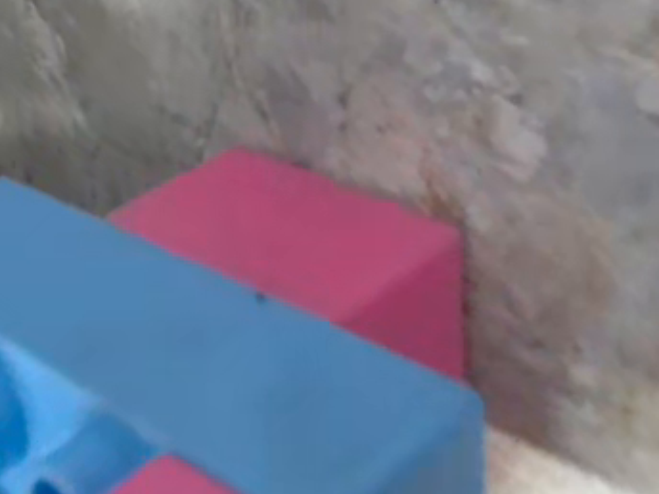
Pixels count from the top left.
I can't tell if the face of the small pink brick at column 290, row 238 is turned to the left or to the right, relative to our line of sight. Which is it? Left
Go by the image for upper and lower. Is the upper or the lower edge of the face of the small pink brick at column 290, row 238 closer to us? Lower
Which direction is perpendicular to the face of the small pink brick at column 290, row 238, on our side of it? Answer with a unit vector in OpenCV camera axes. (-0.14, -0.80, -0.59)
